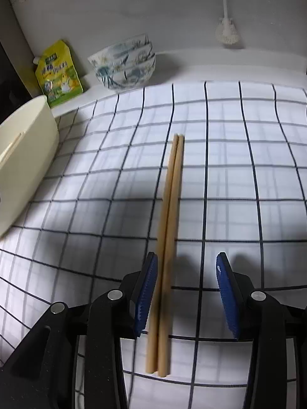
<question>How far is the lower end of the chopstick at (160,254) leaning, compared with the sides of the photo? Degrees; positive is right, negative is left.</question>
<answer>-6</answer>
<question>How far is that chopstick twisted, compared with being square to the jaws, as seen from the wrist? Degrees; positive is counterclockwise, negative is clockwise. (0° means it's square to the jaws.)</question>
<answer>-4</answer>
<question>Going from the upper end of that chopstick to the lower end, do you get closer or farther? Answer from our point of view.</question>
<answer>closer</answer>
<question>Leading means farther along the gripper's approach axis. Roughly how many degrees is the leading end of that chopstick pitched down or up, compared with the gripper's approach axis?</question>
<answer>up by 48°</answer>
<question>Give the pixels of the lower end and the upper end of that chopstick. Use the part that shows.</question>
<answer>(151,373) and (175,134)</answer>
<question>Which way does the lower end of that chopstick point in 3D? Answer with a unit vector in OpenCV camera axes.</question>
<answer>x=-0.14, y=0.87, z=-0.48</answer>
